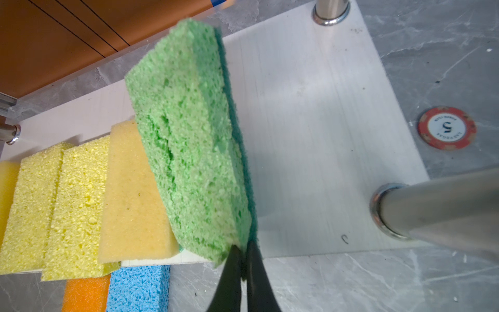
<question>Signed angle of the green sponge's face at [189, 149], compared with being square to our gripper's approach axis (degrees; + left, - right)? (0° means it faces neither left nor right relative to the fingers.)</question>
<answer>35</answer>
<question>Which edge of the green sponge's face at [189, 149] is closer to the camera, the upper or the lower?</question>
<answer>Upper</answer>
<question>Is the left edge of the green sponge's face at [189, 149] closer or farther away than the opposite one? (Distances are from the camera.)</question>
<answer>Farther away</answer>
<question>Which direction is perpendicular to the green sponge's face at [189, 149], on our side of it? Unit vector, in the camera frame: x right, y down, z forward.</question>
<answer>(-0.54, 0.29, -0.79)</answer>
